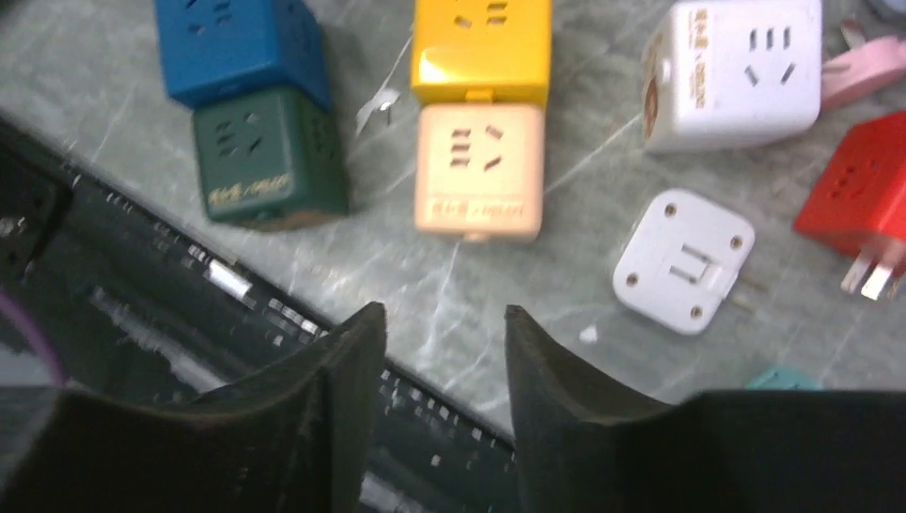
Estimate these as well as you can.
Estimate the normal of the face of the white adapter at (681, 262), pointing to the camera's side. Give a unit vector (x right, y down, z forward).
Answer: x=-0.13, y=0.06, z=-0.99
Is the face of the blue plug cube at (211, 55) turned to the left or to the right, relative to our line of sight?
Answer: To the left
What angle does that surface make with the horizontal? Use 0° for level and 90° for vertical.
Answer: 7°
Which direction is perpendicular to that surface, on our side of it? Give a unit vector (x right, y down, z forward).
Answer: x=-0.18, y=-0.07, z=-0.98
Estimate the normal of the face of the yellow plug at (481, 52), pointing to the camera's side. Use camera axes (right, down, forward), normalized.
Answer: x=-0.15, y=-0.05, z=-0.99
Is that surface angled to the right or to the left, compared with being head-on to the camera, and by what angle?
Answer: 6° to the left
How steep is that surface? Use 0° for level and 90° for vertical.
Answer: 6°
